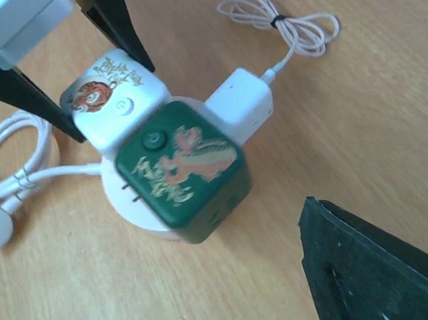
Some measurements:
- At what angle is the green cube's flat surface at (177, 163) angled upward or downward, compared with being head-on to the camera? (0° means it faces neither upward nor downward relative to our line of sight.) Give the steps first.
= Normal (right, down, forward): x=-0.16, y=-0.34, z=-0.93
Result: upward by 20°
